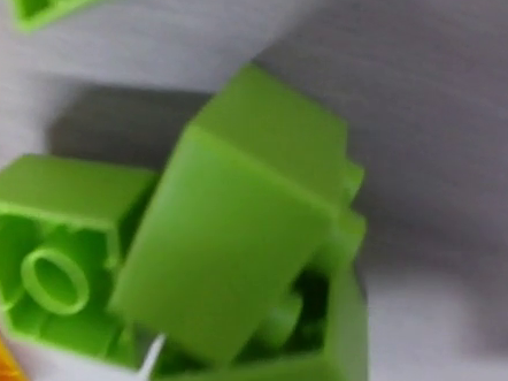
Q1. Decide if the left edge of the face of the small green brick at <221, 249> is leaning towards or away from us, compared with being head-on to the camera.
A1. away

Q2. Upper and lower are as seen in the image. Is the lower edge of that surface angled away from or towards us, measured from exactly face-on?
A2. away

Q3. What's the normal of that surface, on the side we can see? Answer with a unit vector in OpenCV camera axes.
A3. [-0.21, 0.43, -0.88]

